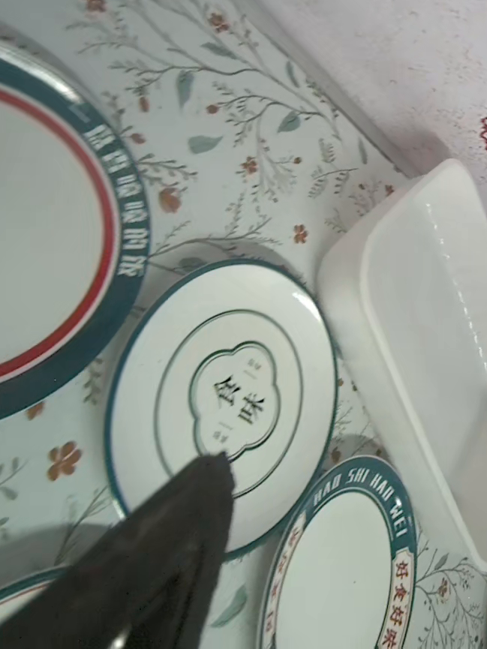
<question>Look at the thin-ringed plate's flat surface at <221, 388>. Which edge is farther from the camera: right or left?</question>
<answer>right</answer>
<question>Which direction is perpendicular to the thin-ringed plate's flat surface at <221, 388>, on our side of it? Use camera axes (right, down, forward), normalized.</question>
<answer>(0.62, -0.06, -0.78)</answer>
